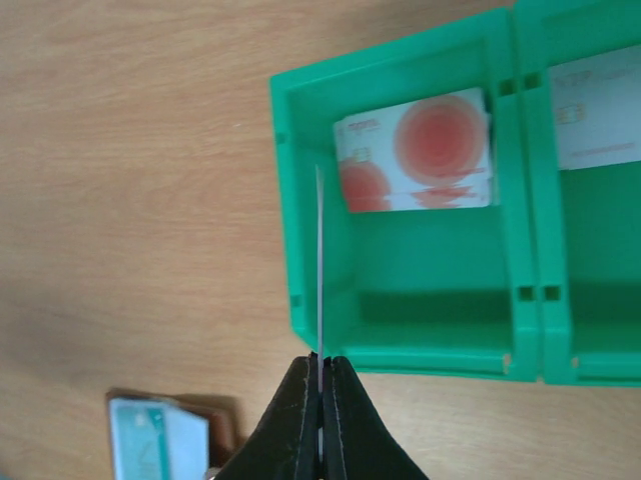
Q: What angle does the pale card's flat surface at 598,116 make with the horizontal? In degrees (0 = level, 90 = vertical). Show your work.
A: Normal (right, down, forward): (-0.40, 0.06, -0.92)
Up: (-0.41, 0.05, -0.91)
Result: 1°
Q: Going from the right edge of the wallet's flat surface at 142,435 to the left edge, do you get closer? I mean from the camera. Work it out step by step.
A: Normal (right, down, forward): (-0.35, 0.03, -0.94)
Result: No
